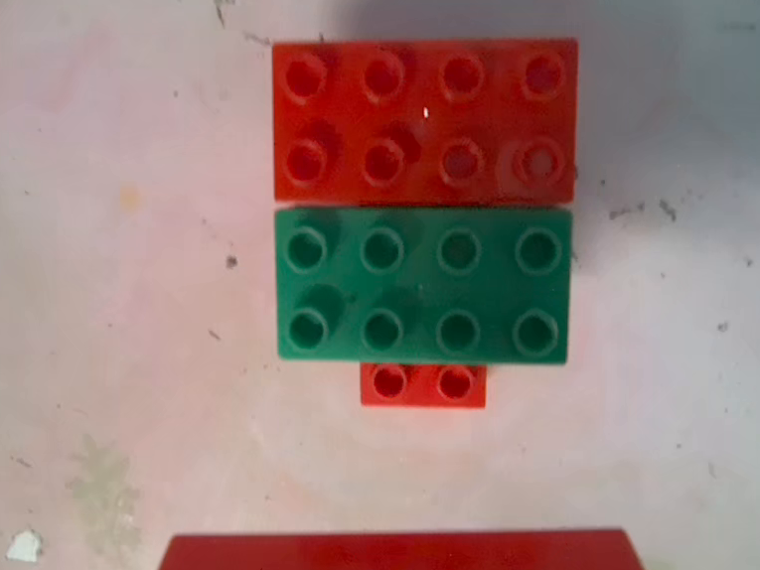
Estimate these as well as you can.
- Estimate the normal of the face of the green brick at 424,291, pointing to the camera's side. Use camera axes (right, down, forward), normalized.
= (-0.06, 0.14, -0.99)
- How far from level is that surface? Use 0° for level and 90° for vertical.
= 2°
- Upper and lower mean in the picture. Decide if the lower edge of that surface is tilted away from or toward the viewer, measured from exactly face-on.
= away
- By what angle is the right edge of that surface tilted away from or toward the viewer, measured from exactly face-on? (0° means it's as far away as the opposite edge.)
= 0°
